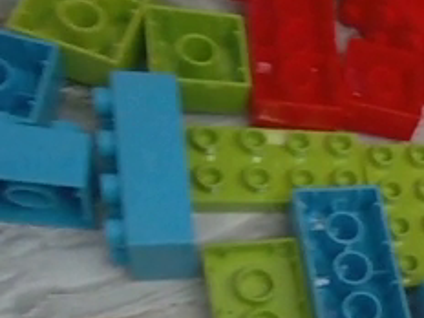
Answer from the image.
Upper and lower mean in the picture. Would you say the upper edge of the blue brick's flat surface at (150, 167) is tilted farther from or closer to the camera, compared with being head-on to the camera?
farther
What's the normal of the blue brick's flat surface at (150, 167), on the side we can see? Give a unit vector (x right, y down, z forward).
(0.03, -0.49, -0.87)
